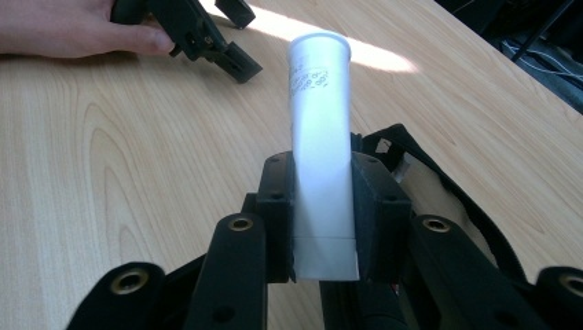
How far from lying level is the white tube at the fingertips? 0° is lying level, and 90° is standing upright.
16°
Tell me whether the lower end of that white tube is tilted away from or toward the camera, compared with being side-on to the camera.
toward
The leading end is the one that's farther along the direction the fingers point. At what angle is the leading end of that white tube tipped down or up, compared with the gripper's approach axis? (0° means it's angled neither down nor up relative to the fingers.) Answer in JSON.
{"direction": "up", "degrees": 55}
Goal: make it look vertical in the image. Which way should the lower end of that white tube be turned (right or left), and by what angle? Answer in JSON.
{"turn": "left", "degrees": 2}
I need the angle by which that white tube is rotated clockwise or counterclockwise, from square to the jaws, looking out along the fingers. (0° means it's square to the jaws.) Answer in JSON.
{"direction": "counterclockwise", "degrees": 1}
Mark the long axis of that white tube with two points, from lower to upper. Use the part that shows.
(327, 279) and (317, 32)
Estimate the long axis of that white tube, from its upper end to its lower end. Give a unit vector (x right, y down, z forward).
x=0.01, y=0.95, z=-0.30
